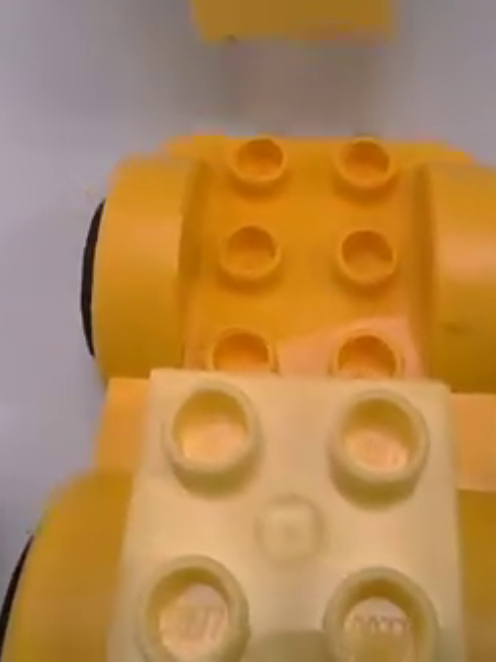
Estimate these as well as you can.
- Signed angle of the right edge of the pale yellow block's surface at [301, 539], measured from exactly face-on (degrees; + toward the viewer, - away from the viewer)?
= 0
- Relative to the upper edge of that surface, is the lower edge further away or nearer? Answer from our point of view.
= Nearer
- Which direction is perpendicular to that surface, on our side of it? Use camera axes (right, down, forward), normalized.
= (-0.06, -0.44, -0.89)
